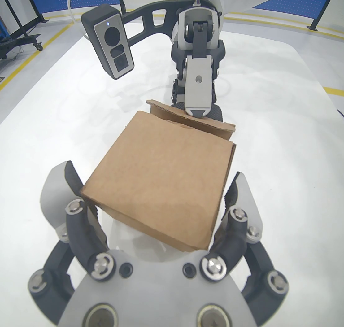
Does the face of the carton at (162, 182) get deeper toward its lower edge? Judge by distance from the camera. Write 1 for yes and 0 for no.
0
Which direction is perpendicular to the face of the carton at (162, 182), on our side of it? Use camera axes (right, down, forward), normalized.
x=0.13, y=-0.41, z=-0.90
